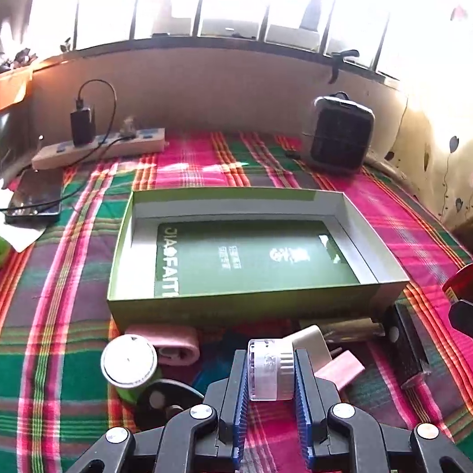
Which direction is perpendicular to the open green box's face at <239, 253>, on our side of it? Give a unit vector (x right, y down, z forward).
[0.10, -0.78, -0.61]

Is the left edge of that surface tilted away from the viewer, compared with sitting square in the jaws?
no

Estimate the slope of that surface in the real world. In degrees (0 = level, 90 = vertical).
1 deg

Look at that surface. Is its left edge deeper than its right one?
no

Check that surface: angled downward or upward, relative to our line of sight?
up

